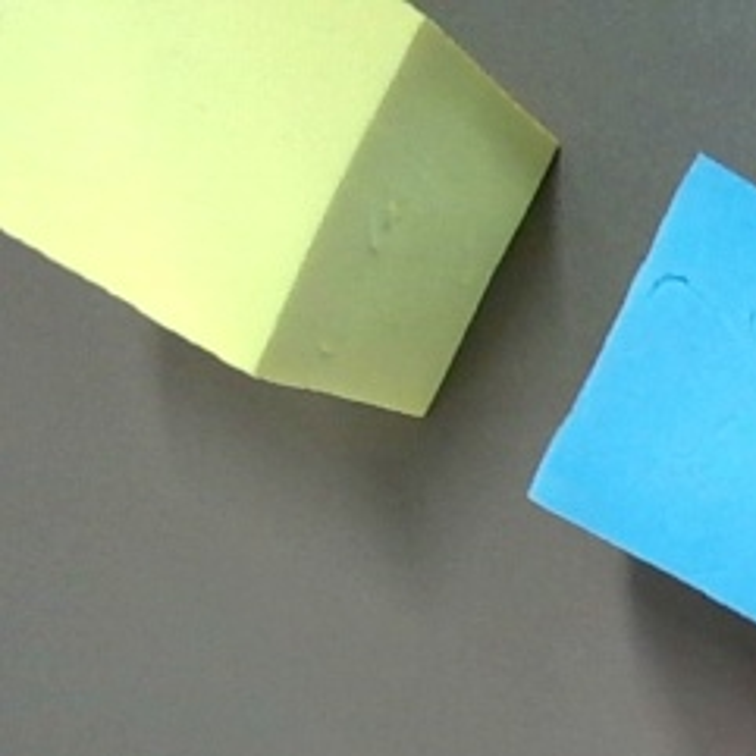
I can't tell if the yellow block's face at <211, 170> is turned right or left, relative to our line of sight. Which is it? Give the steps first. Normal (right, down, forward): [-0.40, -0.08, -0.91]
Result: Left.
